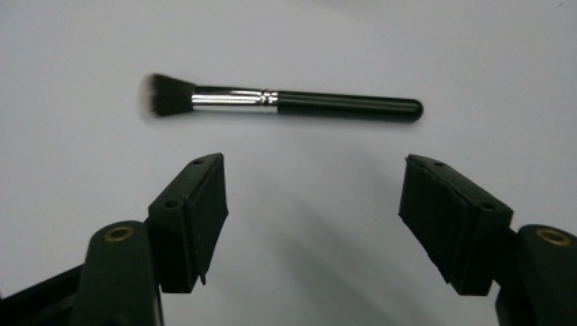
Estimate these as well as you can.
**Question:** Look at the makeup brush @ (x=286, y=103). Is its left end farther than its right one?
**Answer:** Yes.

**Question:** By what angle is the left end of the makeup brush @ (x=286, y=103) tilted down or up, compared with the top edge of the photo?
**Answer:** 3° up.

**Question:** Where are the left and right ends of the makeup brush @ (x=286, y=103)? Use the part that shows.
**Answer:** (x=148, y=95) and (x=422, y=111)

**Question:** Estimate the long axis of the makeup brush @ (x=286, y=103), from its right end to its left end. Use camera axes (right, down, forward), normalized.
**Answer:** (-0.99, -0.08, 0.10)

